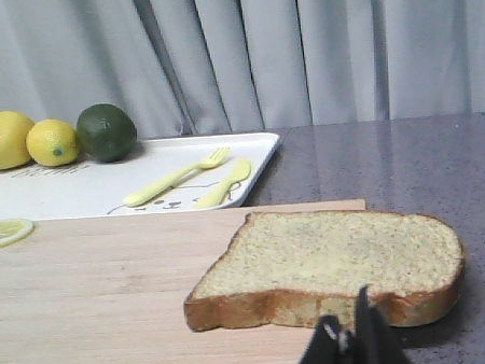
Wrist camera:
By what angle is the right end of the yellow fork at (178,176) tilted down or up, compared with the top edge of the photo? 27 degrees up.
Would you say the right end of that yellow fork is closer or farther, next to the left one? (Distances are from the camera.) Farther.
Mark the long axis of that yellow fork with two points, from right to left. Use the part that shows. (229,150) and (124,203)
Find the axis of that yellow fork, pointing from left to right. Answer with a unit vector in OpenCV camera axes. [0.52, -0.34, 0.78]
